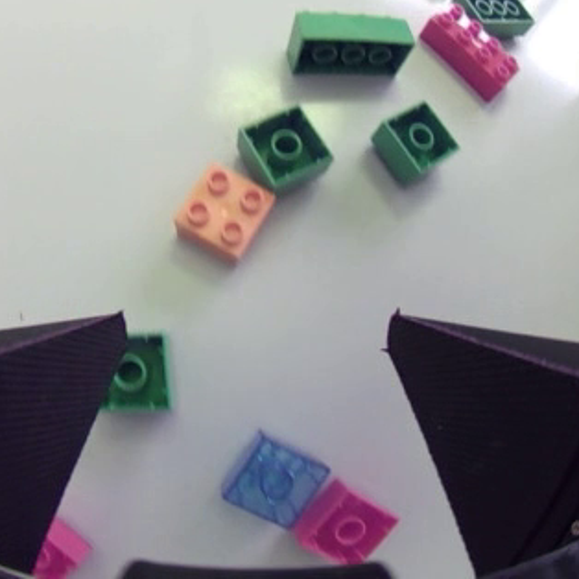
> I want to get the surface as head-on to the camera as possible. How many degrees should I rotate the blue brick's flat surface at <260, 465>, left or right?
turn it 9 deg left
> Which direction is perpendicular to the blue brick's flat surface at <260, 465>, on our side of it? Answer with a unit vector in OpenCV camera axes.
[0.22, -0.18, -0.96]
